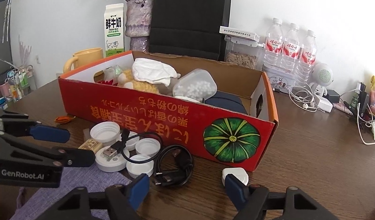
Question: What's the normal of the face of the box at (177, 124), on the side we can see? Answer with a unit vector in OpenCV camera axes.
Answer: x=-0.34, y=0.46, z=-0.82

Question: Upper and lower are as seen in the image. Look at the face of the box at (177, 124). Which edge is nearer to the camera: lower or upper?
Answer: Upper

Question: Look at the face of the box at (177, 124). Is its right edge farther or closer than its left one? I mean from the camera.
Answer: Closer

